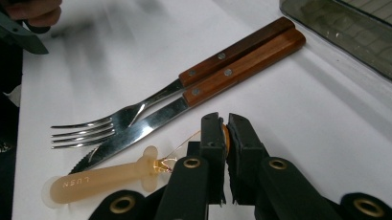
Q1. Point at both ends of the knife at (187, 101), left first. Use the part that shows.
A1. (69, 172) and (301, 32)

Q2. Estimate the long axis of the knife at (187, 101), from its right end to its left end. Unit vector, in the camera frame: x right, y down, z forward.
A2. [-0.85, 0.52, 0.04]

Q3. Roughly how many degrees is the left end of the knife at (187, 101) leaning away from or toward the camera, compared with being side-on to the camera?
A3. Away by 5 degrees

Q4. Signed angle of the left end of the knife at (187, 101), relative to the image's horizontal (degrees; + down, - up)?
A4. 31

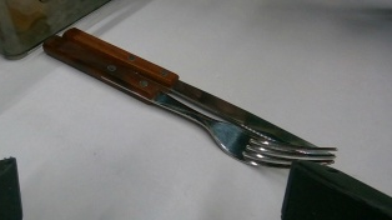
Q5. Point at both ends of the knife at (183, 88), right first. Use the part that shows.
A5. (309, 152) and (64, 29)

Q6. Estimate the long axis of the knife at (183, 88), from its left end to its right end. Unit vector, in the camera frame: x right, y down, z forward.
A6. [0.87, 0.47, -0.13]

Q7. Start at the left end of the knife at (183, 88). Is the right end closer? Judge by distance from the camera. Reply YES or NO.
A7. YES

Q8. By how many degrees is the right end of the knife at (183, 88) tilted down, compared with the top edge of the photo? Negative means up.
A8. 27

